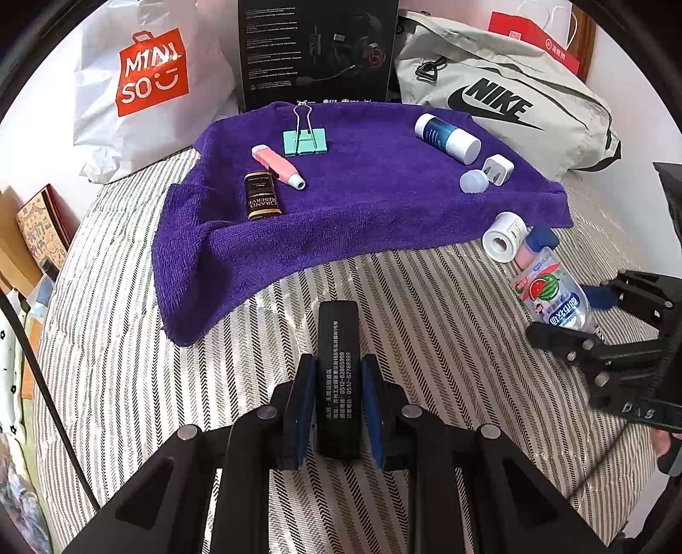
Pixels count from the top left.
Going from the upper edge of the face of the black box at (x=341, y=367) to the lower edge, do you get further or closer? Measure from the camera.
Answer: closer
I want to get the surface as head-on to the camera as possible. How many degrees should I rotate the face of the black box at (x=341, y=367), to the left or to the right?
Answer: turn it 4 degrees left
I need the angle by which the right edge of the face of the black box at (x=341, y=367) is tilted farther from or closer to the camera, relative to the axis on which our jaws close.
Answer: 2 degrees farther
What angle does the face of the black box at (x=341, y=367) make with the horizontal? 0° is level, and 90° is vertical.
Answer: 3 degrees
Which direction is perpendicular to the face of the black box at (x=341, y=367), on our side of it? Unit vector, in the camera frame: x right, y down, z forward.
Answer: [0.07, -0.56, -0.82]
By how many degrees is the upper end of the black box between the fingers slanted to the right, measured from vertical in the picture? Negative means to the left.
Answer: 1
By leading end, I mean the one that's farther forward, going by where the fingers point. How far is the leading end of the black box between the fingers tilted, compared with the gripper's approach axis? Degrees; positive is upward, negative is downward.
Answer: 45
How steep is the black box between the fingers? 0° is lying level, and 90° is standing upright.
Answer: 3 degrees
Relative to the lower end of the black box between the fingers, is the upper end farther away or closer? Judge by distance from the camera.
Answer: farther away
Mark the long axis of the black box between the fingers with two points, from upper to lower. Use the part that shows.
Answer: (x=340, y=301) and (x=337, y=459)
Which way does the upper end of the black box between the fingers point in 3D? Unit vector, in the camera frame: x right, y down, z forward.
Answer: [0.02, -0.83, 0.56]
